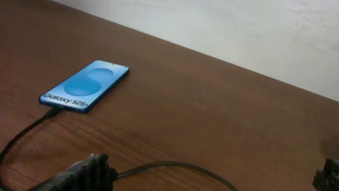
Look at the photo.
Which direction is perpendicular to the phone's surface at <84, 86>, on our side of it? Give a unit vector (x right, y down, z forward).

[0.11, -0.82, -0.56]

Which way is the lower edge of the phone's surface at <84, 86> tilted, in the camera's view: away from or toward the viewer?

toward

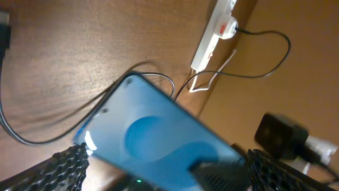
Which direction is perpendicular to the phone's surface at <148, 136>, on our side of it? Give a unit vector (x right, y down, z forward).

[0.22, 0.35, -0.91]

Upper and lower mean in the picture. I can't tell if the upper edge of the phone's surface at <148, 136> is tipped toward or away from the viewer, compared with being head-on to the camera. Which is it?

toward

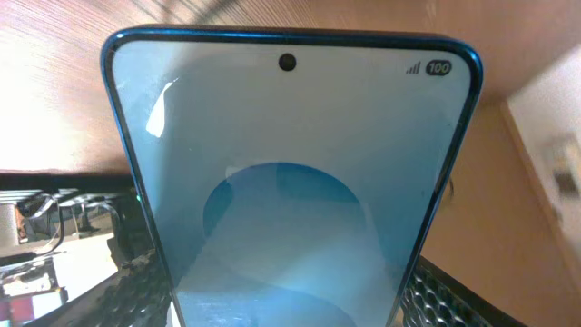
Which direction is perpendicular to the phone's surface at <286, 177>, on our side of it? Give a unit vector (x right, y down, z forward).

[-0.06, 0.51, -0.86]

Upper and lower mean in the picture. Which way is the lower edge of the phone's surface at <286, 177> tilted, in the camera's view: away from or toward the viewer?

away

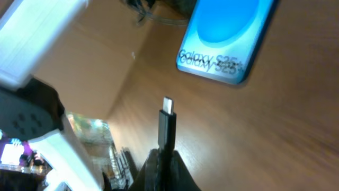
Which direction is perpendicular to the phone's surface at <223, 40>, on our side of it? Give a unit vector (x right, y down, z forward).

[-0.68, -0.19, -0.71]

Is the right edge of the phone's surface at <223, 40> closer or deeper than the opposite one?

closer

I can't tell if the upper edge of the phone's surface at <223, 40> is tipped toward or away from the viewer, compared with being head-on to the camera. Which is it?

away

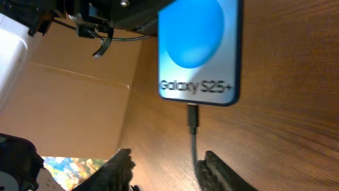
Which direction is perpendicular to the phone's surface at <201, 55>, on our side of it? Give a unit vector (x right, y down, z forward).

[-0.65, 0.07, -0.76]

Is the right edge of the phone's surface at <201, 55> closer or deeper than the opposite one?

closer

